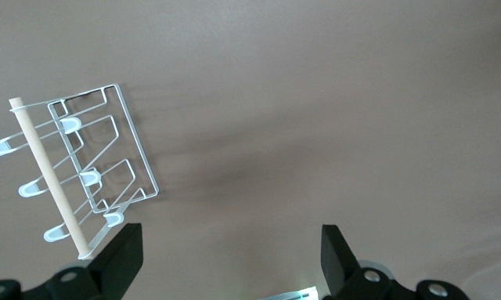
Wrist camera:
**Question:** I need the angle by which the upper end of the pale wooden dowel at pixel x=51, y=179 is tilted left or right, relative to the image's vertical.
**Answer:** 25 degrees left

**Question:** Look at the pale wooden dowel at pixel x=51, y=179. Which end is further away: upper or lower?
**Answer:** the lower end

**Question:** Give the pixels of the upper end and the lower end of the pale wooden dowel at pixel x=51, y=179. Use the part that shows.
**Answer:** x=13, y=98 and x=87, y=256

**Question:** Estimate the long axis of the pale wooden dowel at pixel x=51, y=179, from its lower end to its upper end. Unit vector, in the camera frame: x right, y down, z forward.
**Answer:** (-0.27, -0.91, -0.33)

